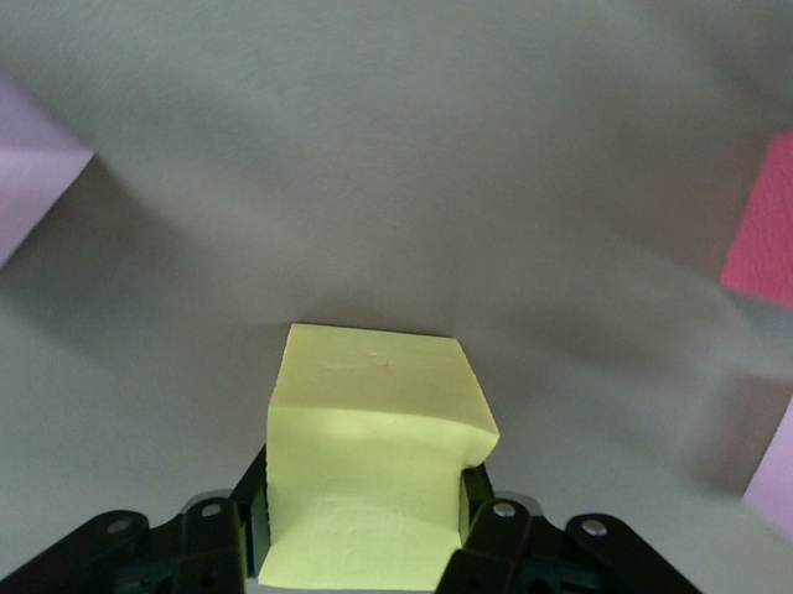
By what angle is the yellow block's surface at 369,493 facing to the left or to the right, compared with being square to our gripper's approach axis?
to the right by 7°

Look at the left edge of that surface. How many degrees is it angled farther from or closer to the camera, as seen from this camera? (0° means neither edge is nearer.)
closer to the camera by 4°

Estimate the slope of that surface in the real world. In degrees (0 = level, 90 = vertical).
1°

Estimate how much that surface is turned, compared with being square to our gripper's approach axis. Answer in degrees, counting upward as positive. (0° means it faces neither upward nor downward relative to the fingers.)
-10

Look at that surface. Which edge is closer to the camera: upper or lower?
the upper edge

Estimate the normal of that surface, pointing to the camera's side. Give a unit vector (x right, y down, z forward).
x=0.11, y=0.24, z=-0.96

